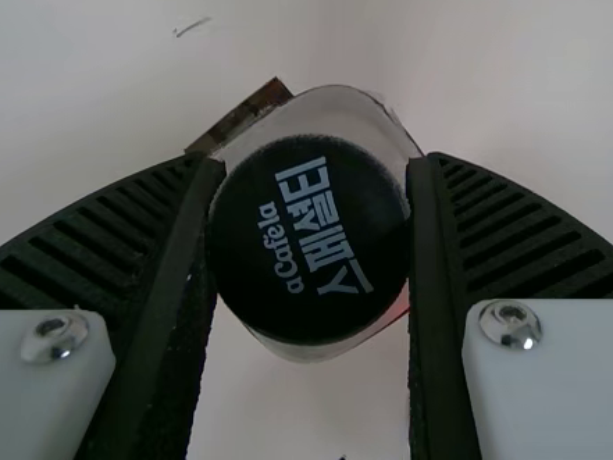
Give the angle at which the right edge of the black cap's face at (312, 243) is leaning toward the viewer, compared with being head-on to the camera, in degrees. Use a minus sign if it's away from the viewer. 2
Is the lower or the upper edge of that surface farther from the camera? lower
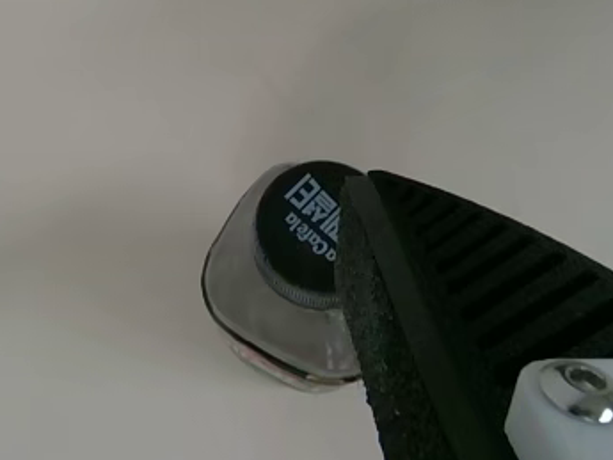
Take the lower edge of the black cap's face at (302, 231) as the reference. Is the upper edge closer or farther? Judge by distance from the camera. farther
